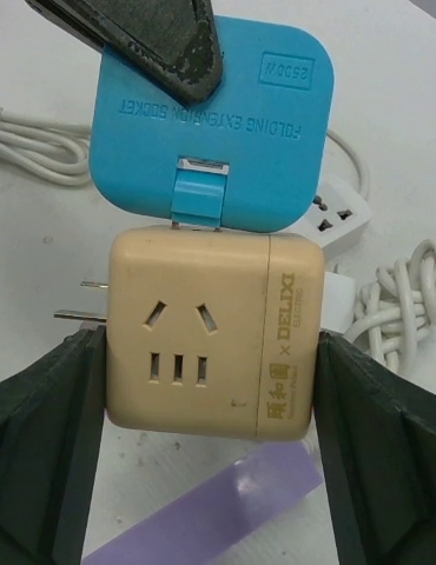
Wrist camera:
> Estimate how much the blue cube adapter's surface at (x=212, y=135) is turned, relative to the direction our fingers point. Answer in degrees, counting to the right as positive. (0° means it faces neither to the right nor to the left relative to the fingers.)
-2
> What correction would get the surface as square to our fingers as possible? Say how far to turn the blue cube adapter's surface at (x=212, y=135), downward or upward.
turn it downward by 44°
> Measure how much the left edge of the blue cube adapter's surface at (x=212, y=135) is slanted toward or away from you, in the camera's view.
away from me by 2°
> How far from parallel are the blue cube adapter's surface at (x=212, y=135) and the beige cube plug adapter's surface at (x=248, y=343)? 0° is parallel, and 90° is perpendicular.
6°
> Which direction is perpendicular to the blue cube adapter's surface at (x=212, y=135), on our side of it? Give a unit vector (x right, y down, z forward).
(-0.02, 0.11, -0.99)
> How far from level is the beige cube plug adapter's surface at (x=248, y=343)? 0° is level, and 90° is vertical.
32°
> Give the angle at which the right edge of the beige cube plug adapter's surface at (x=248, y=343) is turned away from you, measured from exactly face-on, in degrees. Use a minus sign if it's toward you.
-1
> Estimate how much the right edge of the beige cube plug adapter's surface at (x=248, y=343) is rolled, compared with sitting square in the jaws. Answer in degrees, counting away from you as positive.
-5
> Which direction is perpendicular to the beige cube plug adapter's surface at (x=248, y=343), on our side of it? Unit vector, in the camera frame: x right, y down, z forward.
(-0.08, 0.02, -1.00)
